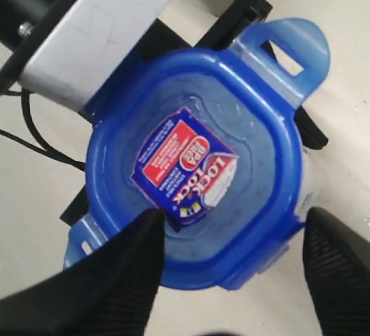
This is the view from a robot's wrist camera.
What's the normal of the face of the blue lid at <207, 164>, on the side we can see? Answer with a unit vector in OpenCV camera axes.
[-0.45, -0.06, -0.89]

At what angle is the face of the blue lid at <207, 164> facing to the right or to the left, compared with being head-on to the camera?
To the left by 23°

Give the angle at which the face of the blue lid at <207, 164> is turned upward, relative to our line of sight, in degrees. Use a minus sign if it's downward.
4

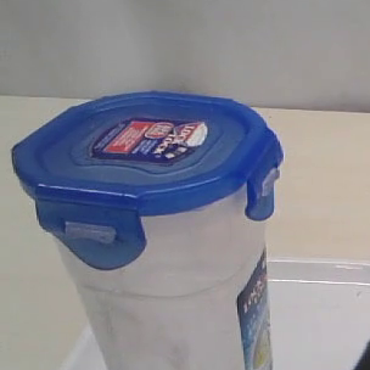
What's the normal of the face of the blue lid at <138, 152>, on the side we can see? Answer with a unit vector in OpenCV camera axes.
[-0.14, -0.87, -0.48]

